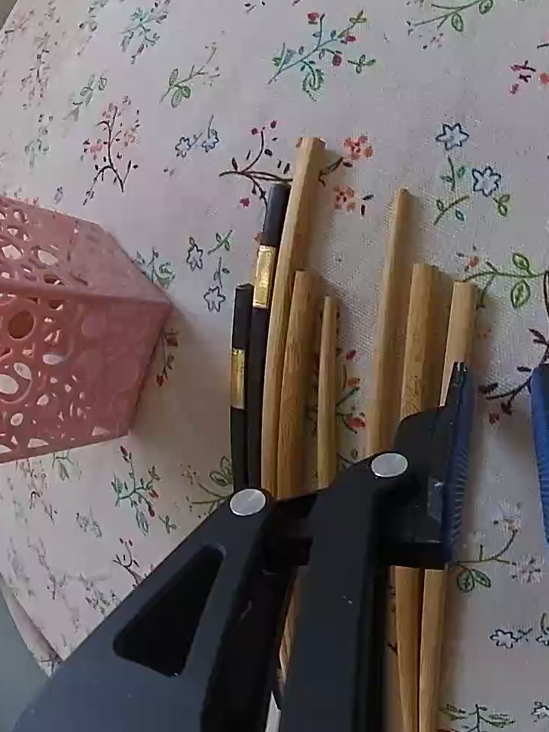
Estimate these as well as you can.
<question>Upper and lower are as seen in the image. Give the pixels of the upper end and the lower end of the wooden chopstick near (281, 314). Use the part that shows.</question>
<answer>(317, 138) and (267, 492)</answer>
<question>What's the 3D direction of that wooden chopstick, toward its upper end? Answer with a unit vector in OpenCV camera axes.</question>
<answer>[0.13, -0.98, -0.14]</answer>
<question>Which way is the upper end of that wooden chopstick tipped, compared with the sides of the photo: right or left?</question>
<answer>right</answer>
